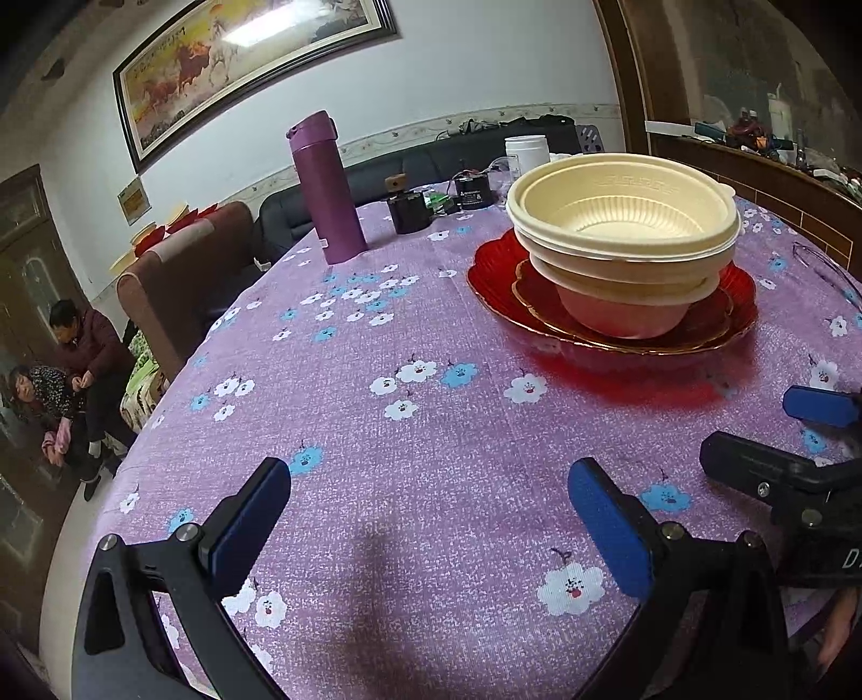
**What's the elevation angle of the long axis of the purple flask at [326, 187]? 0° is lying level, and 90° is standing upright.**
86 degrees.

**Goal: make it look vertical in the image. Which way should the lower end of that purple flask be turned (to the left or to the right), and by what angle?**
Turn it 17 degrees left.

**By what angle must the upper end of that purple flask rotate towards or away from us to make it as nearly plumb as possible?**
Turn it 4 degrees towards us.

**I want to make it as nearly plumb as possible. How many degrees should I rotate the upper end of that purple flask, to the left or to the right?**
0 degrees.

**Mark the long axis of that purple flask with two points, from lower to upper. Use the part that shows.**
[349, 259] and [305, 116]

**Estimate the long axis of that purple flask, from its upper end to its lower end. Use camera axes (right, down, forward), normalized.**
[0.23, 0.84, 0.48]

